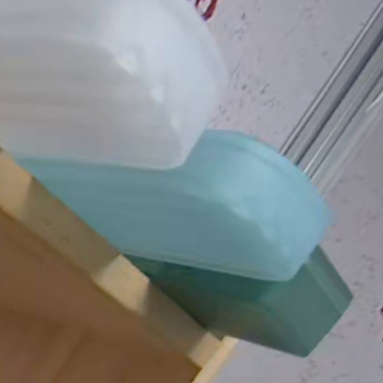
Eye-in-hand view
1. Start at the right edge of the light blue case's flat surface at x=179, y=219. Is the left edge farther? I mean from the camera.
yep
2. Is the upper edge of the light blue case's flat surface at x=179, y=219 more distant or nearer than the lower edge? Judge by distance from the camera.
nearer
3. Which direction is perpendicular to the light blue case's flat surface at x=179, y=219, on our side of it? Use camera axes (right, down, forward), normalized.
[-0.42, 0.84, -0.33]
